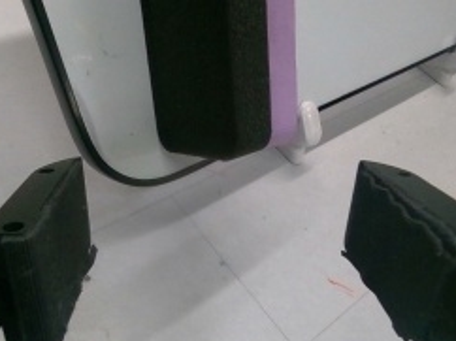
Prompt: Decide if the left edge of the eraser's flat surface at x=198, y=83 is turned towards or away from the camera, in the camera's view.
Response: away from the camera

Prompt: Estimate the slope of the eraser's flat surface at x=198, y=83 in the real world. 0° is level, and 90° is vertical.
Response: 81°

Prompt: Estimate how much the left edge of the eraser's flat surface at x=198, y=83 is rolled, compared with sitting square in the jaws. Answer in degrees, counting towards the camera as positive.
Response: -49

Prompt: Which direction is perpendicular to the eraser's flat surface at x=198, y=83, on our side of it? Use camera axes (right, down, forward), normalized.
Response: x=-0.71, y=0.23, z=-0.67

